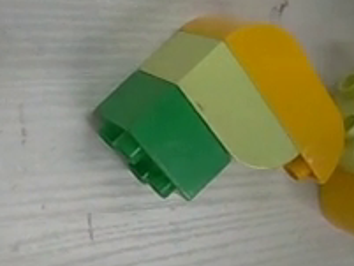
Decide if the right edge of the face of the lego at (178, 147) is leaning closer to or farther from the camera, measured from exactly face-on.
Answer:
Farther from the camera.
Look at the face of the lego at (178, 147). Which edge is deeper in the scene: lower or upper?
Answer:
The lower edge.
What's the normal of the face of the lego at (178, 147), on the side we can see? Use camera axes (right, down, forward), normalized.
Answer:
x=0.37, y=0.18, z=-0.91
